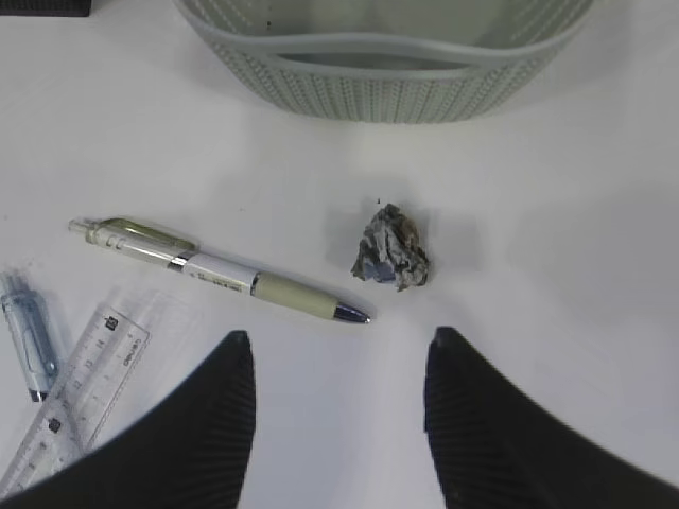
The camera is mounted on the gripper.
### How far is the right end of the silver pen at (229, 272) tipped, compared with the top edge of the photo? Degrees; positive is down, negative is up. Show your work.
Ends: right (368, 323); left (72, 217)
Result: 20

